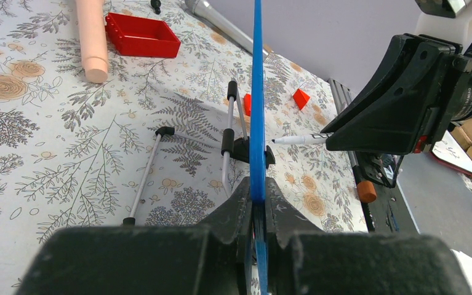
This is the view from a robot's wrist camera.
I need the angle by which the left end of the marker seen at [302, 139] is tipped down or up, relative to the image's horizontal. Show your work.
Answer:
Ends: left [272, 141]; right [333, 137]
Result: 4° down
